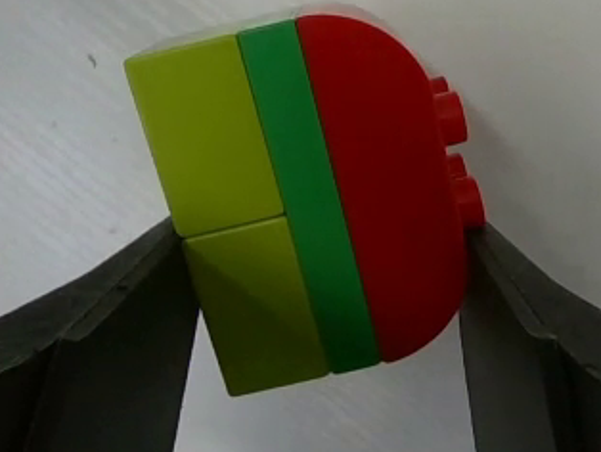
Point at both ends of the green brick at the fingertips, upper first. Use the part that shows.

264,26 and 359,368

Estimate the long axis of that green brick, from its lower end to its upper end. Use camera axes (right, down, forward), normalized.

[-0.27, -0.92, -0.29]

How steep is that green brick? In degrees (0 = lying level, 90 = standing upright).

4 degrees

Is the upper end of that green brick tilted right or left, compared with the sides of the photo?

left

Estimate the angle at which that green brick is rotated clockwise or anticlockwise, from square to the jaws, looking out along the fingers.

anticlockwise by 18 degrees

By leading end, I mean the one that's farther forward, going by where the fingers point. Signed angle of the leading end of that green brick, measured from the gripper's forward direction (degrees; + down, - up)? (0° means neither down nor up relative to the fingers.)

-52

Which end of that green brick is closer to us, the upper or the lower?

the upper end

